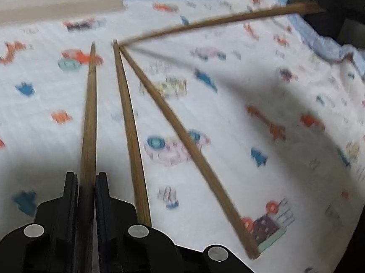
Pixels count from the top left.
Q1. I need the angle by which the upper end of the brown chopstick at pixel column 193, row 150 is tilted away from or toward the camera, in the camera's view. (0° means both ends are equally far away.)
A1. 28° away from the camera

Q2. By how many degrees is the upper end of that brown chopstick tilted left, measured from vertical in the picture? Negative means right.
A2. 33

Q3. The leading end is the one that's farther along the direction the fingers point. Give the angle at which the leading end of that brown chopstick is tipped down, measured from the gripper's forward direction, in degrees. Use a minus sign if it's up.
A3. -32

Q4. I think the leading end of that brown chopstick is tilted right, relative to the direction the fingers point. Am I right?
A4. no

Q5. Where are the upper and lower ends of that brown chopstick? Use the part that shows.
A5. column 119, row 47 and column 256, row 258

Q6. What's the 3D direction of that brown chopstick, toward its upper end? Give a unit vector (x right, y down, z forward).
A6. [-0.51, -0.75, 0.43]

